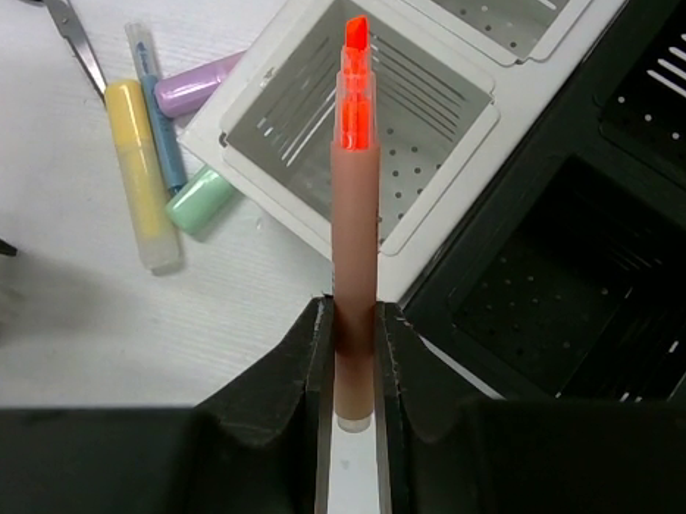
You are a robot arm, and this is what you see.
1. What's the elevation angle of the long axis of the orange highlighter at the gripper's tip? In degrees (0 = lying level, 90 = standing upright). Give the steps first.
Ends: lower x=354, y=431; upper x=354, y=16
Axis, upper to lower (right, down, forward): (0.01, 0.92, 0.38)
Up: (-0.11, -0.09, -0.99)
Result: 28 degrees
